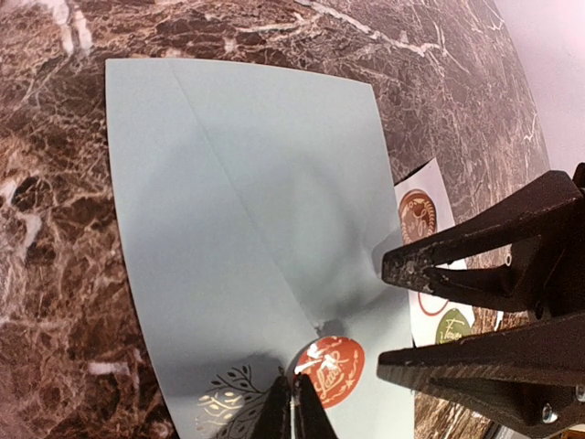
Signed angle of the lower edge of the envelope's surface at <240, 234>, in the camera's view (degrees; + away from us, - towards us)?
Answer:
-3
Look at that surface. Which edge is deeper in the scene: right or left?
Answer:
Right.
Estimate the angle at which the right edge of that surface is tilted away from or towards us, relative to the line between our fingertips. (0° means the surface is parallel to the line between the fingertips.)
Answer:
Away by 34°.
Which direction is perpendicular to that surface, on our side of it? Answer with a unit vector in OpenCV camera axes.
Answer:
[0.56, -0.08, -0.82]
